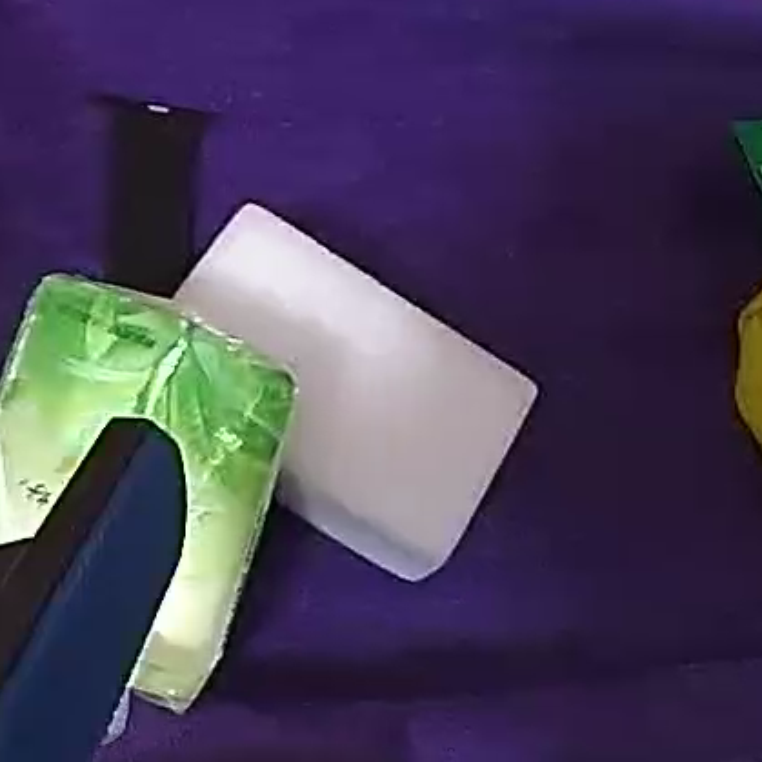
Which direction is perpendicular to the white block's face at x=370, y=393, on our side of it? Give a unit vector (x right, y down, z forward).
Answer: (0.25, -0.30, -0.92)
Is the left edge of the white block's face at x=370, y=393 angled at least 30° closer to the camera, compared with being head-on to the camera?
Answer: no
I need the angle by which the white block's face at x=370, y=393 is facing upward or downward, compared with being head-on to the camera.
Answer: up by 17°
